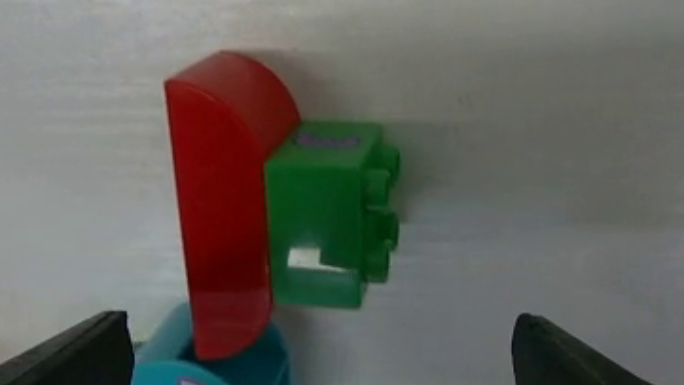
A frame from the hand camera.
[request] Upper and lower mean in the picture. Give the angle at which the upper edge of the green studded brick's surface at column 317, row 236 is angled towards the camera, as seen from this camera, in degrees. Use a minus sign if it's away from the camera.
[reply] 24
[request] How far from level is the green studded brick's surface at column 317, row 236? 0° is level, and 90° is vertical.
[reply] 2°
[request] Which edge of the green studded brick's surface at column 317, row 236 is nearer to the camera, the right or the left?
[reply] right
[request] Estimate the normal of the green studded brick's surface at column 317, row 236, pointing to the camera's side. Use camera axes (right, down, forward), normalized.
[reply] (-0.21, 0.33, -0.92)
